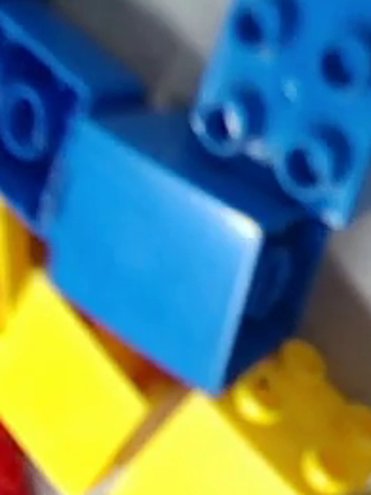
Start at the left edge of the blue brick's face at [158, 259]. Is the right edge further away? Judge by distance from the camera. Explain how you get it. Normal (right, down, forward): (-0.55, 0.21, -0.81)
Result: No
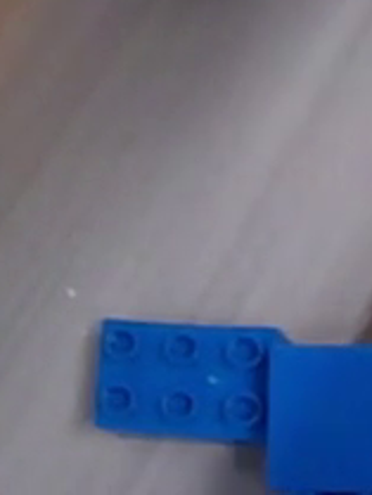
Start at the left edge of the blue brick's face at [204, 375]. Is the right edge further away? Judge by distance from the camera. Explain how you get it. Normal (right, down, forward): (-0.29, -0.30, -0.91)
Result: No
